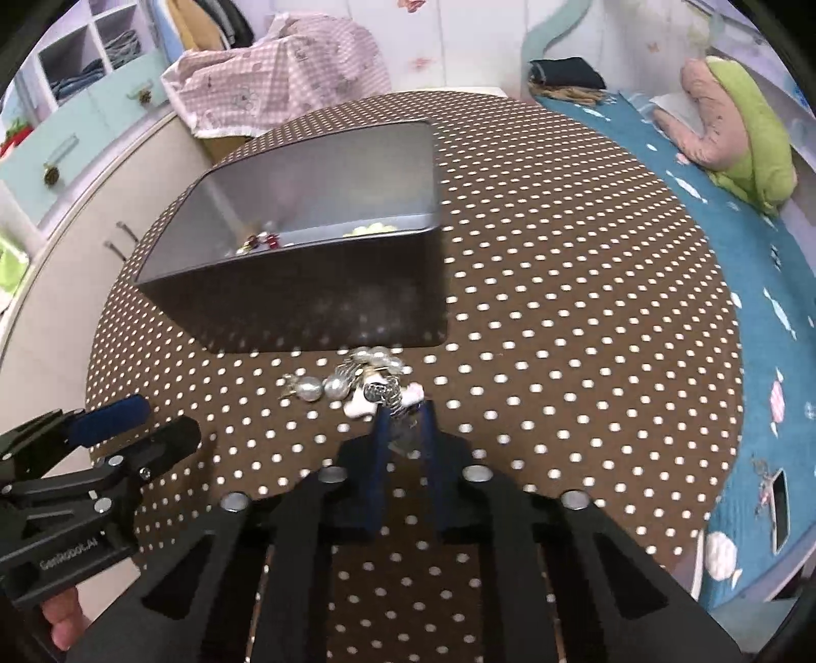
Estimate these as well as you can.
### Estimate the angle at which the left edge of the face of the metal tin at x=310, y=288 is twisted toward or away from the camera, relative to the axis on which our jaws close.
1 degree away.

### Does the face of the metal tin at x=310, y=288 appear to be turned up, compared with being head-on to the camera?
No.

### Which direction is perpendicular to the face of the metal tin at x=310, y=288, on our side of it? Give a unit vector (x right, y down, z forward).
x=-0.02, y=0.86, z=-0.52

